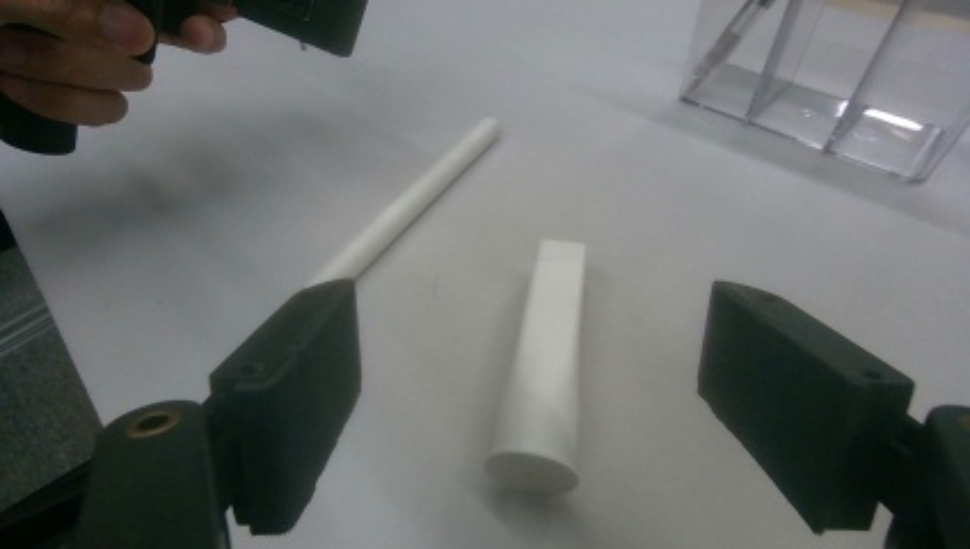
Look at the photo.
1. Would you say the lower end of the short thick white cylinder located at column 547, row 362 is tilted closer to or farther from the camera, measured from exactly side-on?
closer to the camera
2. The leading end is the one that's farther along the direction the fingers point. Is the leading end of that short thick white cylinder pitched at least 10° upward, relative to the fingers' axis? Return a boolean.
true
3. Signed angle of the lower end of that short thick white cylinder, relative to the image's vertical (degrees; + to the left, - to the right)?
7
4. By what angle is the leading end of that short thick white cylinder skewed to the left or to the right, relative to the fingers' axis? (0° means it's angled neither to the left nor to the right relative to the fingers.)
12° to the right
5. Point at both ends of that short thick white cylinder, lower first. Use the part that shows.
column 531, row 491 and column 562, row 242
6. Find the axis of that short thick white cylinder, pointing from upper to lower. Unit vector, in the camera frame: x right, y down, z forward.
[-0.19, 0.70, -0.69]
